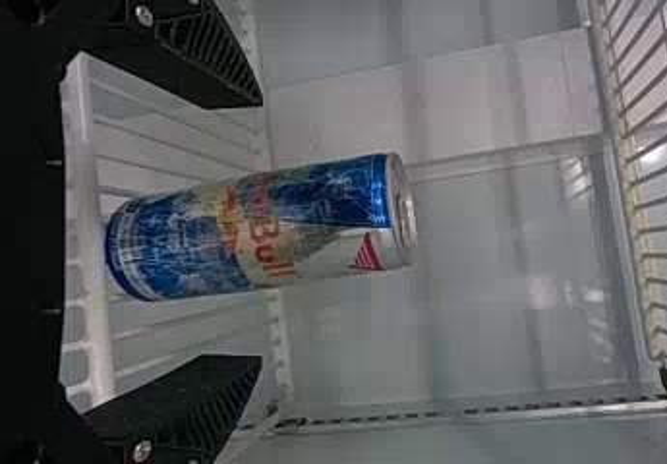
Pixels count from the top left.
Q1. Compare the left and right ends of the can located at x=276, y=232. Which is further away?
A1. Left.

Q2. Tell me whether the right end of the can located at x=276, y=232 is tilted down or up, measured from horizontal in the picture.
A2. Up.

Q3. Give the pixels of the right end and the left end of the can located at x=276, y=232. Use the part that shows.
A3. x=414, y=209 and x=106, y=260

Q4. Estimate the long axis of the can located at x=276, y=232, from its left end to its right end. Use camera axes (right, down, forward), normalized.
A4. x=0.93, y=-0.15, z=-0.33

